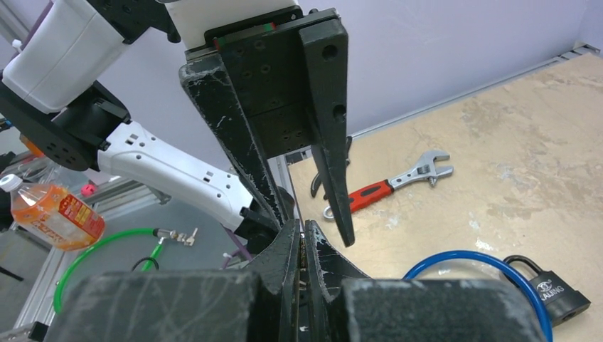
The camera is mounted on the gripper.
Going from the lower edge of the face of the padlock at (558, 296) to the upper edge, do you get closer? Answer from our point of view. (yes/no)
no

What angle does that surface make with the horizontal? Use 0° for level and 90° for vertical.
3 degrees

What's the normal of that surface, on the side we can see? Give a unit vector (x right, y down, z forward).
(-0.32, -0.71, -0.63)

